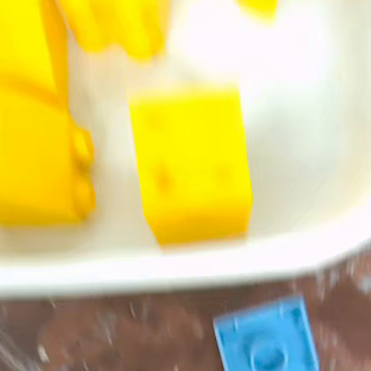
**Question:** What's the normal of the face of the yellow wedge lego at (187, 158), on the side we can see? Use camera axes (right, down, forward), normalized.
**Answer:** x=-0.11, y=-0.34, z=-0.93

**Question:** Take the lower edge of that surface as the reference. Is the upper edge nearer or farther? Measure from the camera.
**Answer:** farther

